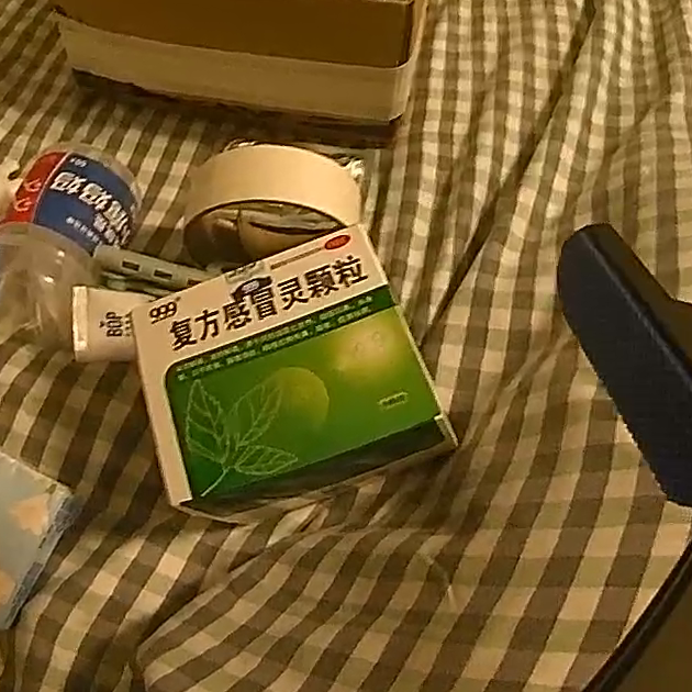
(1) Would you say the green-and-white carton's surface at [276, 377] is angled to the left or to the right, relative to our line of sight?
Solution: To the left.
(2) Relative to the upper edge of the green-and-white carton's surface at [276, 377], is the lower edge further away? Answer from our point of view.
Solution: No.
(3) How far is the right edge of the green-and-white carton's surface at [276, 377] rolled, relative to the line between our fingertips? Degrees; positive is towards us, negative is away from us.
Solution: 16
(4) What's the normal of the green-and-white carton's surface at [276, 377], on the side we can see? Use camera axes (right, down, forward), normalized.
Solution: [-0.20, -0.29, -0.94]
